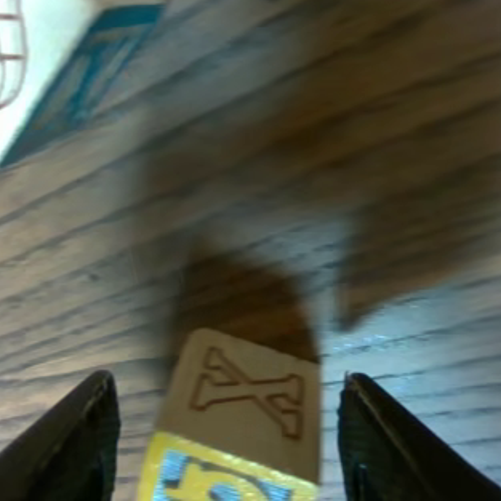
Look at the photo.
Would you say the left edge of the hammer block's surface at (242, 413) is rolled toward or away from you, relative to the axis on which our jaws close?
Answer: Toward me.
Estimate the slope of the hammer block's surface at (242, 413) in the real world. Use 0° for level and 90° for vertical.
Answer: 87°.
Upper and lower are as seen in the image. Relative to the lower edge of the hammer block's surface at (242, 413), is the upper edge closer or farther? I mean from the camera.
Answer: Farther.
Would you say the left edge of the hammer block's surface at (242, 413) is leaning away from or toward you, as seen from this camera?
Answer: Toward me.
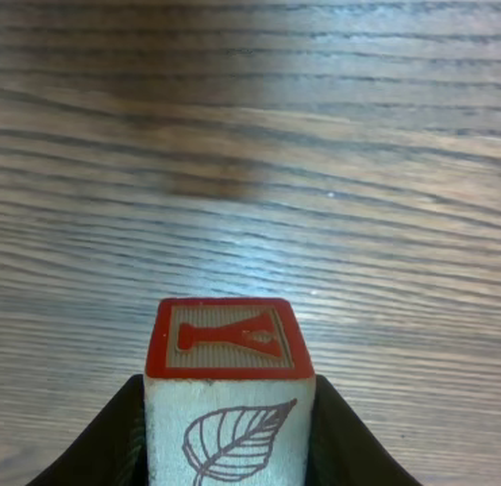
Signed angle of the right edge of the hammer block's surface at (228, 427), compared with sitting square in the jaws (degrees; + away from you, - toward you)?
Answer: 2
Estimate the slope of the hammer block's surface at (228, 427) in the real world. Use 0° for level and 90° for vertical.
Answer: 13°.
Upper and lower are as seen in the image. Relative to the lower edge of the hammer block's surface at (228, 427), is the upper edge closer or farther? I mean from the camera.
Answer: Closer.
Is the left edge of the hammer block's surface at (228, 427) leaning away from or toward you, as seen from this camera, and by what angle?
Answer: Toward me by 3°.
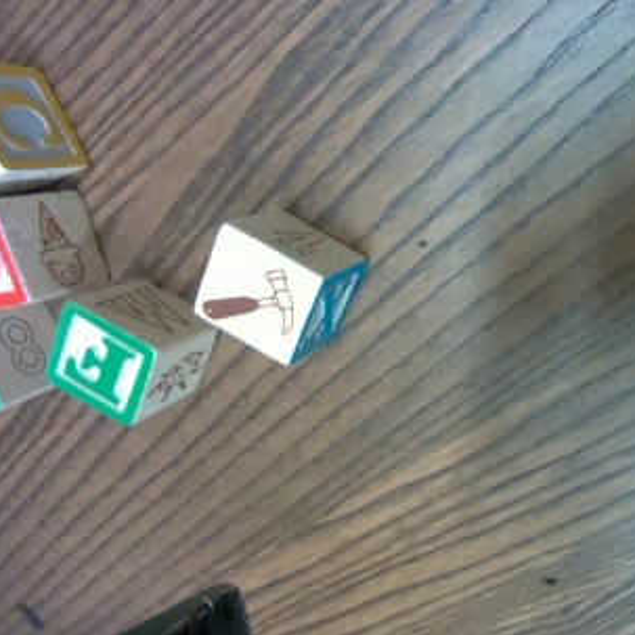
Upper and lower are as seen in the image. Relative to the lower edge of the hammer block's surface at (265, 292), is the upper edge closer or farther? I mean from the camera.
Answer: Closer.
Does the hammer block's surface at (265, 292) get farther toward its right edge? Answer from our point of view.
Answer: No.
